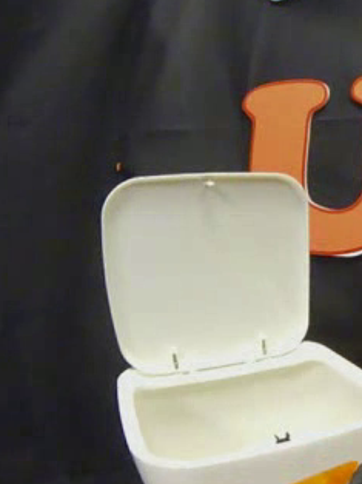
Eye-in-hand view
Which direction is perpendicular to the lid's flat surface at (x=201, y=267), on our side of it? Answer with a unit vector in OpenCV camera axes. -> (0.17, 0.20, -0.96)
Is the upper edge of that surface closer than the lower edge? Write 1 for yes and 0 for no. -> 1
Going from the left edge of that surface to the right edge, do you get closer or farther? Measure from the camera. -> Farther.
